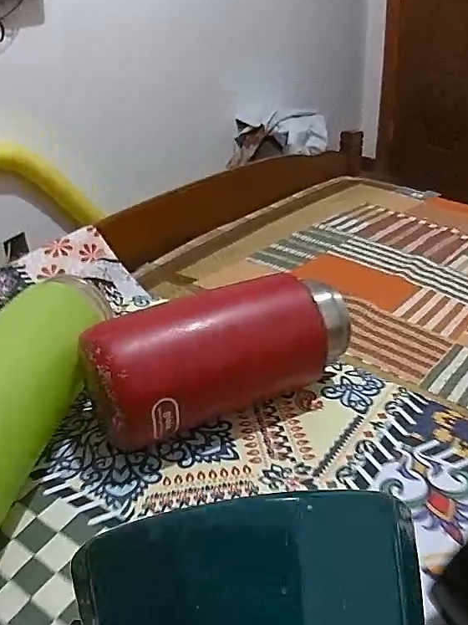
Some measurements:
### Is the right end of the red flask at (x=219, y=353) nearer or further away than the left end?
further away

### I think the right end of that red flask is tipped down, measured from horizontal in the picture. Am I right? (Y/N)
N

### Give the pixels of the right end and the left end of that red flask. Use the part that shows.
(x=347, y=311) and (x=93, y=401)

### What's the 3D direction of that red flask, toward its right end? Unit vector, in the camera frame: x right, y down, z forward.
x=0.87, y=-0.28, z=0.40

